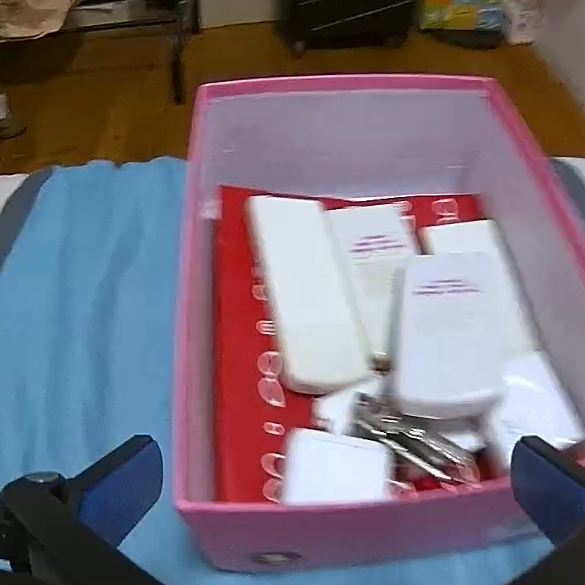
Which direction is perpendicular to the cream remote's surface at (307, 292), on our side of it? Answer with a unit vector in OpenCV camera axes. x=0.18, y=-0.58, z=-0.80
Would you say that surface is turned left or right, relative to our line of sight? right
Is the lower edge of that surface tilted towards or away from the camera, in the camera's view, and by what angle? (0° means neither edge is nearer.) 36 degrees towards
